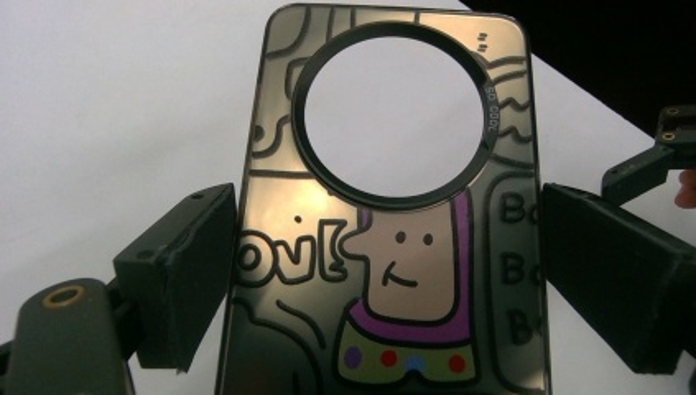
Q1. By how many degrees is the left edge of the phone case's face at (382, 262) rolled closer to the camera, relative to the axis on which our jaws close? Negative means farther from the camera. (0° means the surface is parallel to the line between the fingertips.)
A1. -2

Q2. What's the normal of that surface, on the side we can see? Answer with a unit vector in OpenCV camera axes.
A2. (-0.03, -0.27, -0.96)

